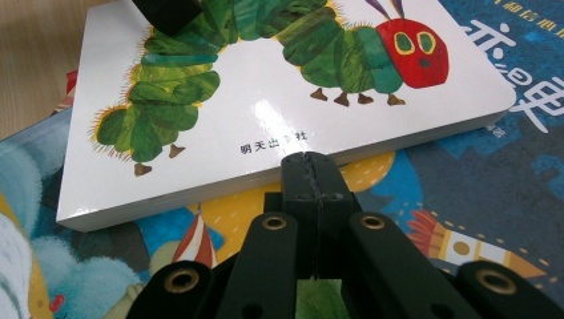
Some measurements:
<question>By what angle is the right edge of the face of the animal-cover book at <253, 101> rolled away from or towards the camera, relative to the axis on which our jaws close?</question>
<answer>Towards by 5 degrees</answer>
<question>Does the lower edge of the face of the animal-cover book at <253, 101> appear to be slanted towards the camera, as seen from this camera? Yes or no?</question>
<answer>Yes</answer>
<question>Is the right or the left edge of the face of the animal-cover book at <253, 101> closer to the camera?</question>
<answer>Right</answer>
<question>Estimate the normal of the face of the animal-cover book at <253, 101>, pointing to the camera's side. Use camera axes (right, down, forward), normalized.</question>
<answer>(-0.08, -0.46, -0.89)</answer>
